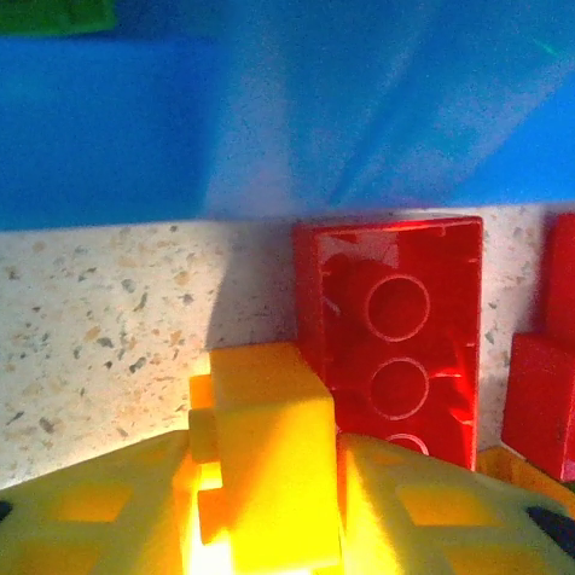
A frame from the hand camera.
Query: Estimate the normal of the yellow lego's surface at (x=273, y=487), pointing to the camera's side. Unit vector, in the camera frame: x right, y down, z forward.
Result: x=0.19, y=0.08, z=-0.98
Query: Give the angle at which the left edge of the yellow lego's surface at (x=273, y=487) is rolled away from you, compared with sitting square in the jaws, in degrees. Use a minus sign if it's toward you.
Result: -9
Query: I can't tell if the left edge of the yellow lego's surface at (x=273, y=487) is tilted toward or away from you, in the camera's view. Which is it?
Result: Toward.
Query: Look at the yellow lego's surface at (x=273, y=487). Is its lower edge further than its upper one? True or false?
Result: True.
